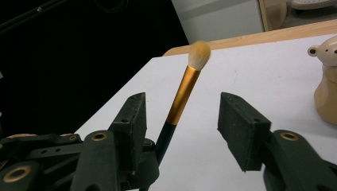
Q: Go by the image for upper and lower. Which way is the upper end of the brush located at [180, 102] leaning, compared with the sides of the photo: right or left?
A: right
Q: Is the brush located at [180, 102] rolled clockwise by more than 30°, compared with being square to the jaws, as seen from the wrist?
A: nope
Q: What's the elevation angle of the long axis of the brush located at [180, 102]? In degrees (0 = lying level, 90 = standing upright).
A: 41°
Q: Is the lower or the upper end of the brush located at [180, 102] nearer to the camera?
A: the upper end
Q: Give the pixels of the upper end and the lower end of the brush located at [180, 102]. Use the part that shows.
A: [206, 42] and [154, 163]
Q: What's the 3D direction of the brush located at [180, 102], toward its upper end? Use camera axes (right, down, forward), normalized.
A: [0.34, -0.87, -0.37]
